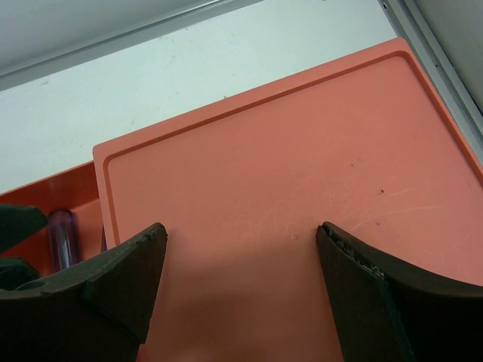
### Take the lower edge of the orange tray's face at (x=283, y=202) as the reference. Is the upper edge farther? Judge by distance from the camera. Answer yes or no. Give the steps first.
Normal (right, down, forward): (-0.17, -0.27, -0.95)
Result: Yes.

